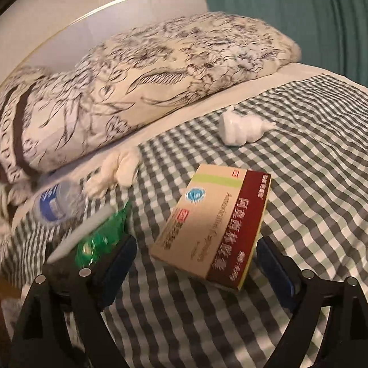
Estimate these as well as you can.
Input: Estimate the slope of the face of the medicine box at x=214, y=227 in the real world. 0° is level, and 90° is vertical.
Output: 1 degree
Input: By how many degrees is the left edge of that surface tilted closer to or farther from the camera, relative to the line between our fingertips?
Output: Farther by 14 degrees
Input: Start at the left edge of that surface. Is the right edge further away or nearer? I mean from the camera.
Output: Nearer
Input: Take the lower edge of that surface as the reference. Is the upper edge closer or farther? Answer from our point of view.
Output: Farther
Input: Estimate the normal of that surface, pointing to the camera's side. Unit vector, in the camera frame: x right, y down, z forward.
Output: (-0.29, -0.65, -0.70)
